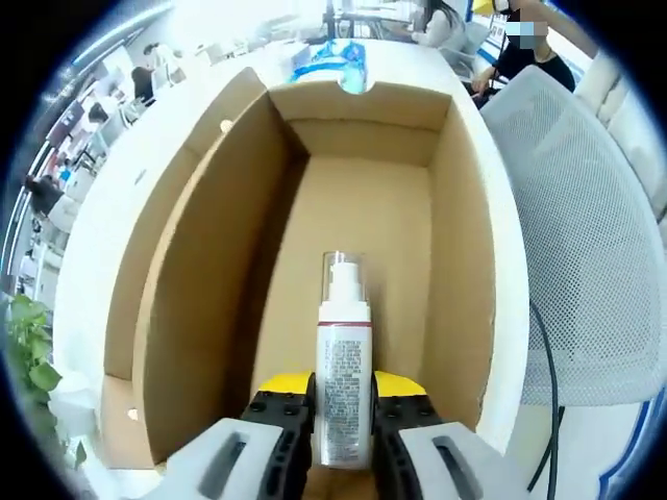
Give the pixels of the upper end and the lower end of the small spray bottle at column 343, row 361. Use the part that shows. column 344, row 251 and column 341, row 468
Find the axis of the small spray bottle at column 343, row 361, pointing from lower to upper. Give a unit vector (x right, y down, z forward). [0.03, -0.85, 0.53]
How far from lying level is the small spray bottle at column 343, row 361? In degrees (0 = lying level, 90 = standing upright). 9 degrees
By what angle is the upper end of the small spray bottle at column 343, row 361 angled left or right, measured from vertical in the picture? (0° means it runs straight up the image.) 1 degree right
